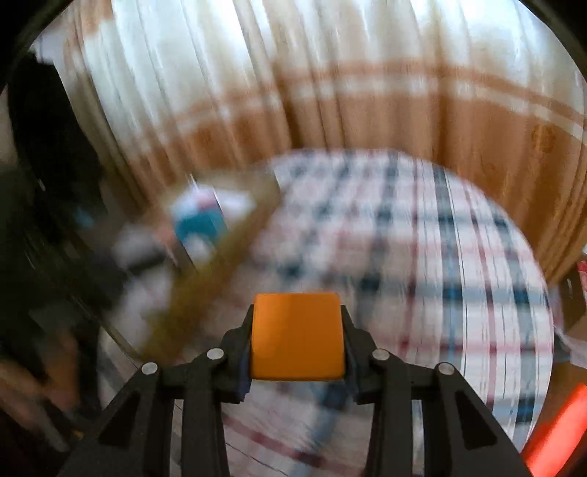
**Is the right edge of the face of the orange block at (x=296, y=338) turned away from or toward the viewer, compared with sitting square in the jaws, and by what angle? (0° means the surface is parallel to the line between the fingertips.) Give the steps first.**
Normal (right, down, forward): (-0.04, -0.63, -0.77)
Line between the fingertips: (1.00, 0.00, -0.01)
Result: 2° toward the viewer

